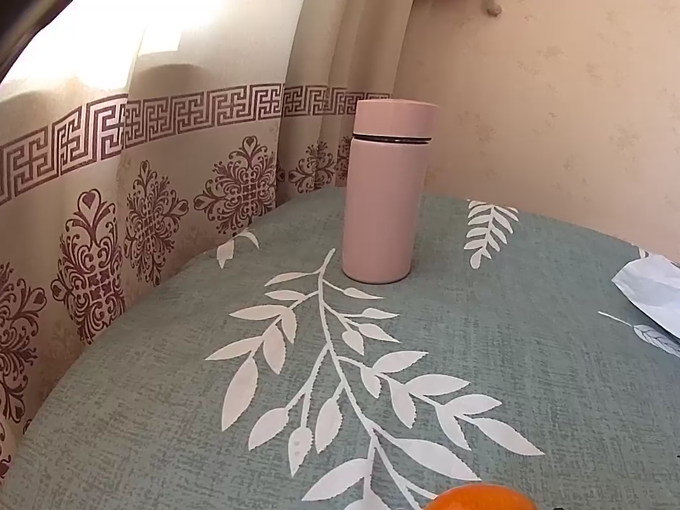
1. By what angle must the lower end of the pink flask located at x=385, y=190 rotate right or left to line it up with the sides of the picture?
Turn it right by 7°.
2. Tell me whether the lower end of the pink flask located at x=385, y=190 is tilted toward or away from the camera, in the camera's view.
Away from the camera.
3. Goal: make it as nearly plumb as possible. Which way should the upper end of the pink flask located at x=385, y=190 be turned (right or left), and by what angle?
Turn it right by 1°.
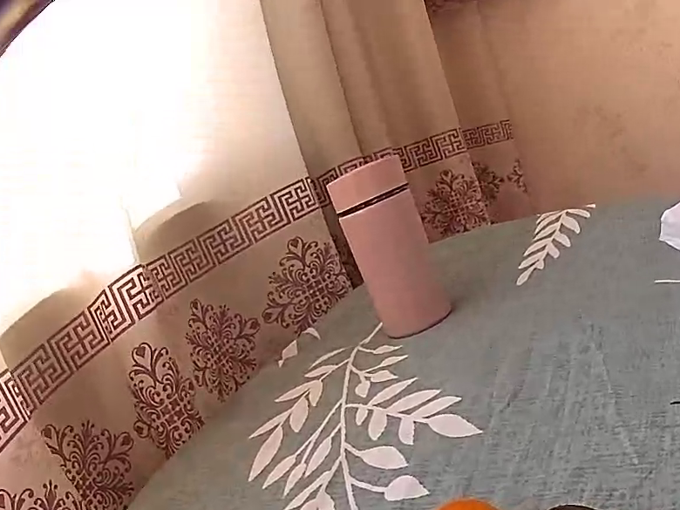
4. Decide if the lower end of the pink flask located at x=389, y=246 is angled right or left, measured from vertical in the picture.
Right.
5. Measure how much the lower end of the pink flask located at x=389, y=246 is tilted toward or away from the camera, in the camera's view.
Away from the camera by 10°.
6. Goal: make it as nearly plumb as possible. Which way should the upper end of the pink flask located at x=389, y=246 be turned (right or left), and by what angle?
0°.
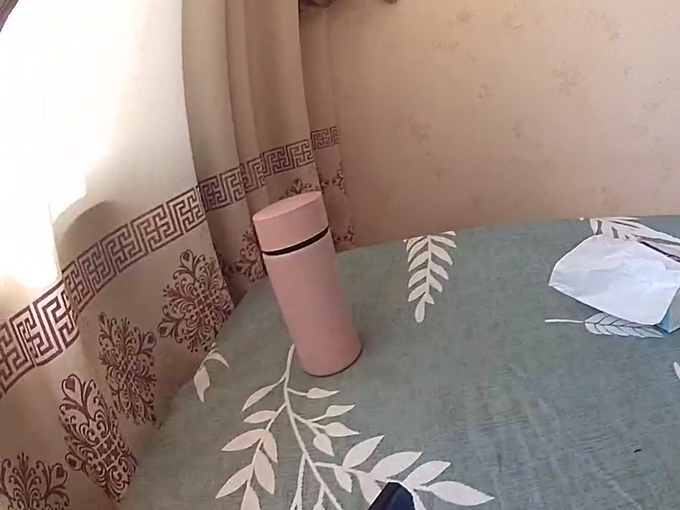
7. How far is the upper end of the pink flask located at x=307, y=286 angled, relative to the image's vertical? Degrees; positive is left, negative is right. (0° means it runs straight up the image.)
15
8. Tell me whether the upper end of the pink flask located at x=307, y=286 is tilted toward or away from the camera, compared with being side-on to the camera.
Toward the camera.
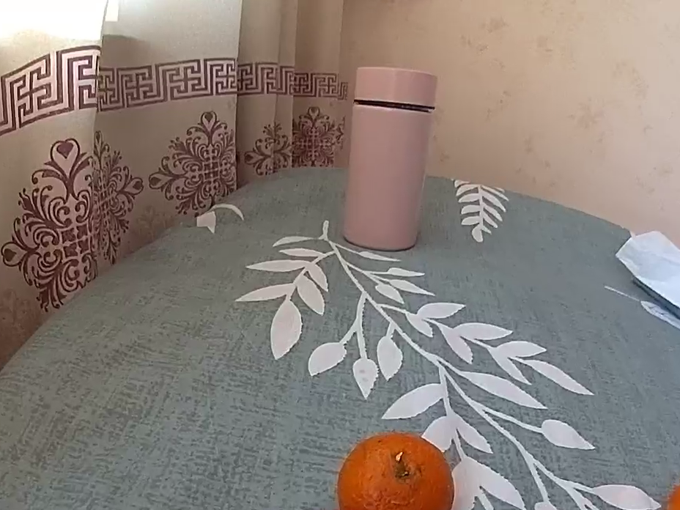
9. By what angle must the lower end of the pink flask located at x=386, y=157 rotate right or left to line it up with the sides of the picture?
Turn it right by 4°.
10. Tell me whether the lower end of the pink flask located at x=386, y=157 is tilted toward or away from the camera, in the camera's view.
Away from the camera.
